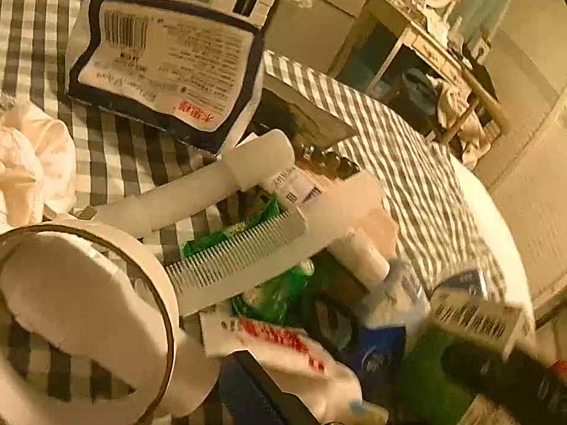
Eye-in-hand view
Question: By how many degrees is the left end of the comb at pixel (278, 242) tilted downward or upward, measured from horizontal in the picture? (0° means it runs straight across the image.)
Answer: 29 degrees downward.

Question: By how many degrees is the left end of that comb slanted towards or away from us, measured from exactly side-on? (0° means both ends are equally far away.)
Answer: 30 degrees towards us.

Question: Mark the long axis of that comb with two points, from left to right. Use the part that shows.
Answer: (172, 297) and (379, 182)

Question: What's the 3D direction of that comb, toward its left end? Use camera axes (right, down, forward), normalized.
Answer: [-0.77, 0.39, -0.50]

